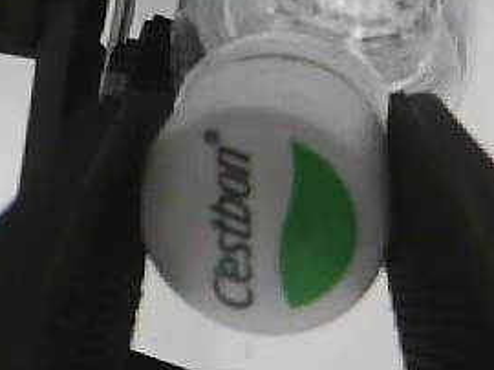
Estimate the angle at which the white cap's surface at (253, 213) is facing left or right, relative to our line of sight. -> 10° left
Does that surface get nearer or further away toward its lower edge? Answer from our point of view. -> further away
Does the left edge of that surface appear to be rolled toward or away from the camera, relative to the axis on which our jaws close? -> away
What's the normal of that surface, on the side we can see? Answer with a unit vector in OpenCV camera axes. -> [-0.16, 0.47, -0.87]
